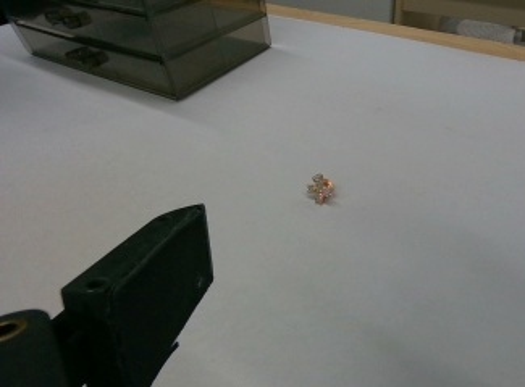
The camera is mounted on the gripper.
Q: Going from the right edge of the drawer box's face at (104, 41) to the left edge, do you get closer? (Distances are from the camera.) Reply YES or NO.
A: NO
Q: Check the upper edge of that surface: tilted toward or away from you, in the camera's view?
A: Toward.
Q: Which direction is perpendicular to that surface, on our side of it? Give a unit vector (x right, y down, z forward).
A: x=-0.61, y=0.59, z=-0.52
